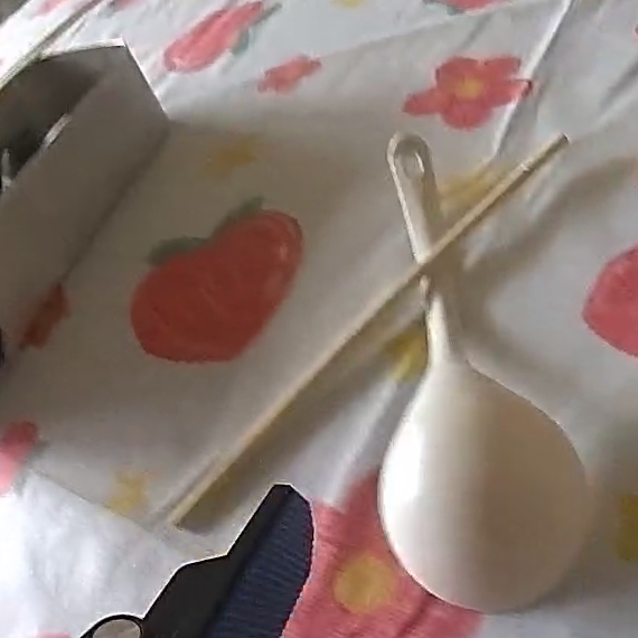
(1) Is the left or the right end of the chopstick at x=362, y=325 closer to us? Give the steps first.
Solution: Ends: right x=563, y=134; left x=171, y=524
Axis, left to right (right, down, forward): [0.71, -0.69, 0.15]
Result: The left end.
